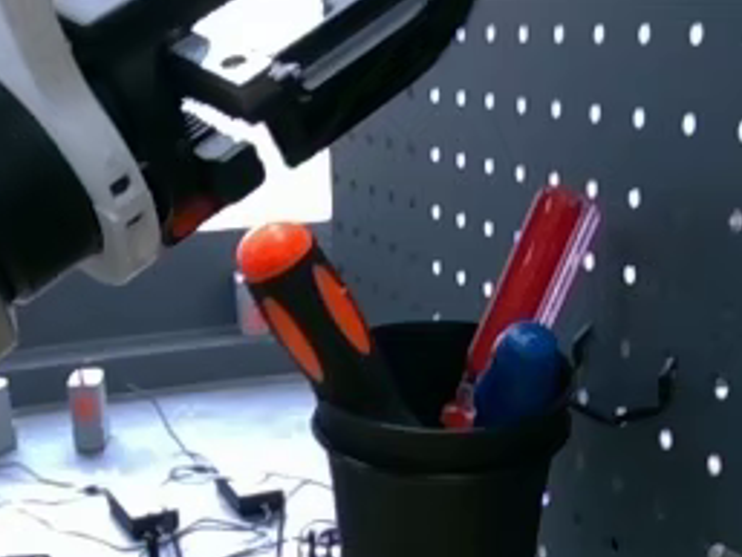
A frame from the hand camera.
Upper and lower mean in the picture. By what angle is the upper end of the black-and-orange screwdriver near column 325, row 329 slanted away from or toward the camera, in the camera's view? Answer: 28° toward the camera
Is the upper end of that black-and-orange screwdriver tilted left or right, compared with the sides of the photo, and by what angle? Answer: 33° left
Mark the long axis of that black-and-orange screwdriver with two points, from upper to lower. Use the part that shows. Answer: column 258, row 226 and column 390, row 430
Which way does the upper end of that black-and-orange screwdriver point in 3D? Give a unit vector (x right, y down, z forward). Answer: [-0.46, -0.76, -0.45]
